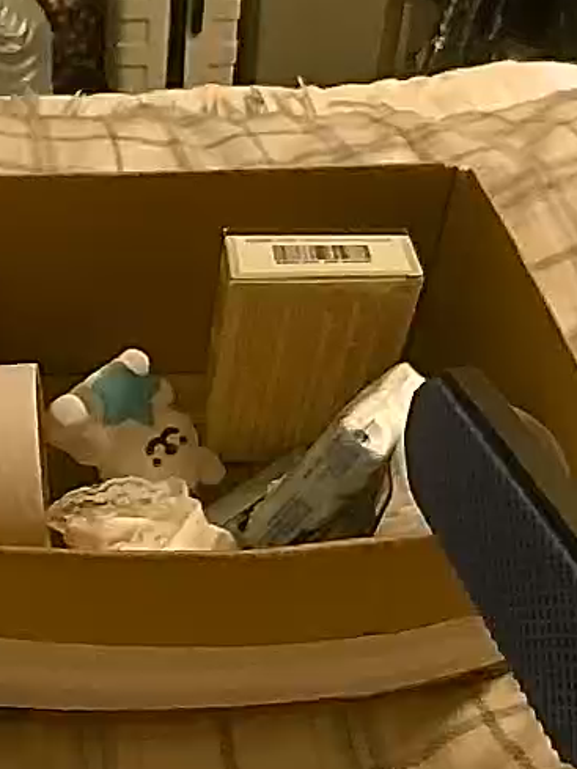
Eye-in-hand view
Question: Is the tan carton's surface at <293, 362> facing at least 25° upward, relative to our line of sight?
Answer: no

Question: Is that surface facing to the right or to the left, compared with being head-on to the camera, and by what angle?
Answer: 12° to the right

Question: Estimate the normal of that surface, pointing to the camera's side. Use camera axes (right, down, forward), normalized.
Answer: (0.15, 0.70, -0.70)

